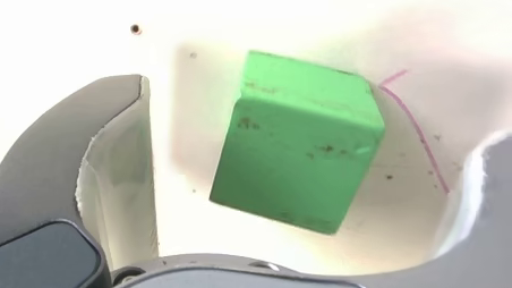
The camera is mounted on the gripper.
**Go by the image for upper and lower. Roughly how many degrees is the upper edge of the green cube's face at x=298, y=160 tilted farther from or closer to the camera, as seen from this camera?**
Closer by 30 deg

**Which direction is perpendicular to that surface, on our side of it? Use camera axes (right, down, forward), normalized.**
(-0.05, 0.48, -0.88)

